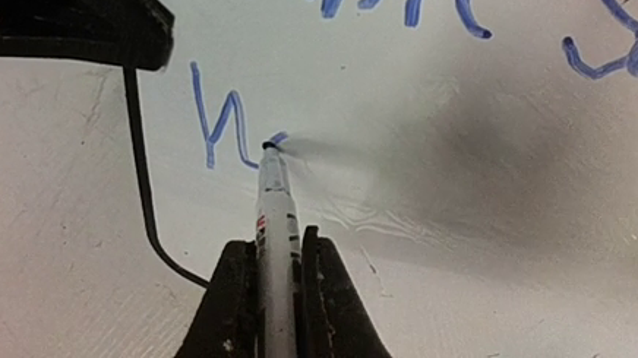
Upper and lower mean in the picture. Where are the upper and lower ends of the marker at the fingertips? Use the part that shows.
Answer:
(274, 138) and (280, 357)
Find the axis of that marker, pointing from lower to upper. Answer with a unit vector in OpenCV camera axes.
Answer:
x=-0.09, y=-0.46, z=0.88
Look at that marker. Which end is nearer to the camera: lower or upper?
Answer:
Lower.
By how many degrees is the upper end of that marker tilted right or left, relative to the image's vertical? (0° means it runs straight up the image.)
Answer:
1° left.
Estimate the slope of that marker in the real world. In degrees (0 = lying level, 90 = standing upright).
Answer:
42°.
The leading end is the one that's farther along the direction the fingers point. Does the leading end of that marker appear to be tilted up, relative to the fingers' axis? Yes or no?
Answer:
No.
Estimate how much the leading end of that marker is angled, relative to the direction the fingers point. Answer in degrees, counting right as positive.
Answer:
-1
